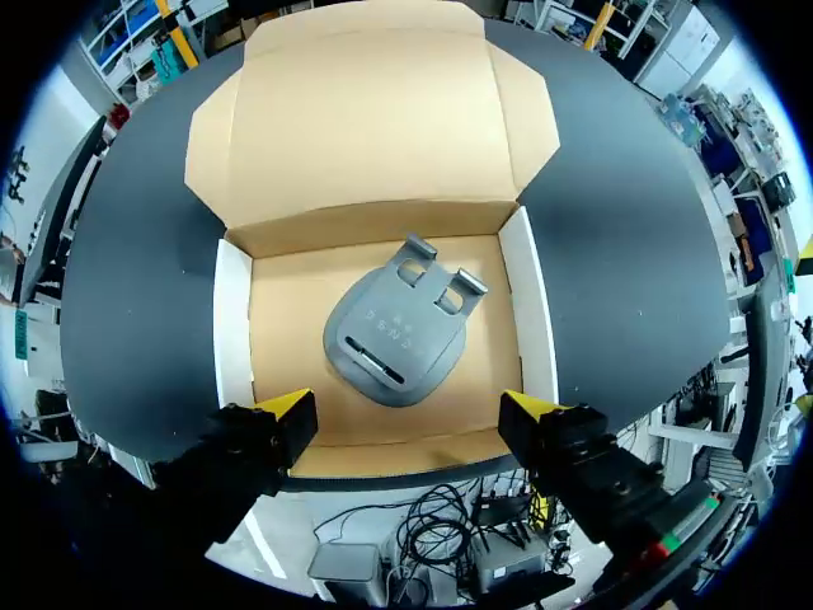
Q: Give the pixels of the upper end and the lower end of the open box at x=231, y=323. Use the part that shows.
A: x=237, y=240 and x=236, y=405
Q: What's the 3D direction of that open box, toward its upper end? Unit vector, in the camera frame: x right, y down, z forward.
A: x=-0.10, y=-0.98, z=0.18
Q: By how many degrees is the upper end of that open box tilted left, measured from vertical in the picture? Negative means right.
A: 0
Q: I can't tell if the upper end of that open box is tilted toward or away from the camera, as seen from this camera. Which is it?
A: away
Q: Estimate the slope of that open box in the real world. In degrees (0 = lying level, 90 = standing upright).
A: 1 degree
